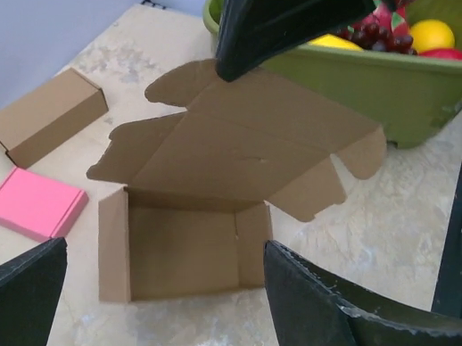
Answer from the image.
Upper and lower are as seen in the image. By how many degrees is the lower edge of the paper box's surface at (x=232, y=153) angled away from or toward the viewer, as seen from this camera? Away by 58 deg.
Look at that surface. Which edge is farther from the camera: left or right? Right.
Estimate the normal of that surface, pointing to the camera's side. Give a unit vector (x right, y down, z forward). x=0.25, y=0.85, z=-0.47
